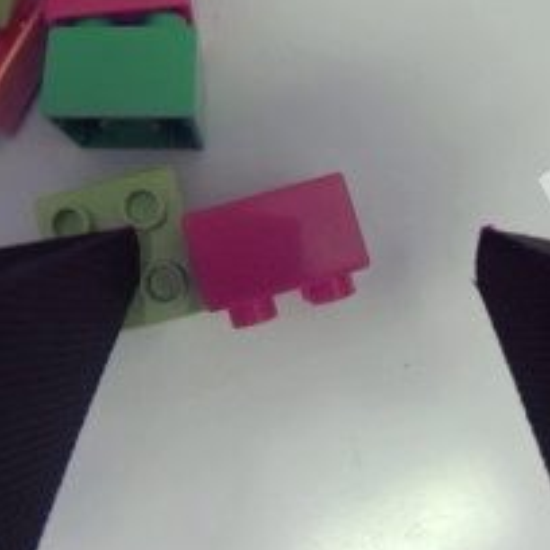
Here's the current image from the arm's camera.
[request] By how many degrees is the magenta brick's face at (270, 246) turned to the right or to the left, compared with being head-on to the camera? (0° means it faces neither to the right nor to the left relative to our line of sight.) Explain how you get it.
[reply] Normal (right, down, forward): (-0.01, 0.11, -0.99)
Result: left by 1 deg
